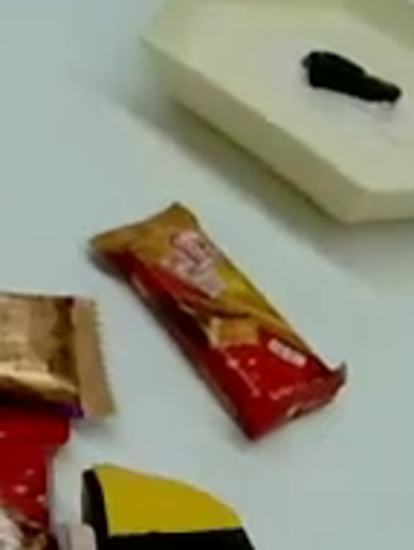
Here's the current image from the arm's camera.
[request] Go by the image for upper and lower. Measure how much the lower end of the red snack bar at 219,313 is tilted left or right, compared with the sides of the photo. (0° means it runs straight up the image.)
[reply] Right by 39°.
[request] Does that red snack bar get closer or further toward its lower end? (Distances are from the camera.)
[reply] Closer.
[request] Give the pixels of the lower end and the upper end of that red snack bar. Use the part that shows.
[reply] 305,423 and 129,203
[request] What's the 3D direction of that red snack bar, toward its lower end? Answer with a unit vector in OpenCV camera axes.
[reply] x=0.58, y=0.68, z=-0.45
